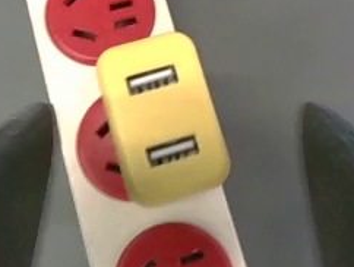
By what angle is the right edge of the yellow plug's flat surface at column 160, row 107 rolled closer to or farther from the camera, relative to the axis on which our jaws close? farther by 1°
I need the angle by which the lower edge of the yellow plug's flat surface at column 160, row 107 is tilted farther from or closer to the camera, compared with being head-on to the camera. closer by 7°
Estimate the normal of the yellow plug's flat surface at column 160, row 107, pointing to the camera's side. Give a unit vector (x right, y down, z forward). x=0.01, y=-0.07, z=-1.00
